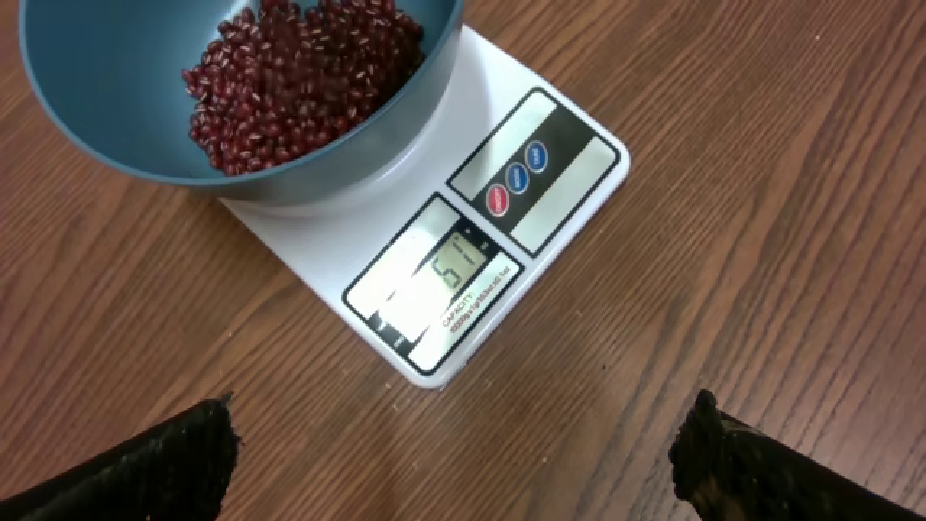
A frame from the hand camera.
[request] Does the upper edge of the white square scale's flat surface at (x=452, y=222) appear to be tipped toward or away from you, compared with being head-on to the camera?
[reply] away
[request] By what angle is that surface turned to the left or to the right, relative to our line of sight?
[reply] 4 degrees left
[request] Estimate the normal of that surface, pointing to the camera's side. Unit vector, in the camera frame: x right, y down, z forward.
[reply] (-0.04, -0.17, -0.98)
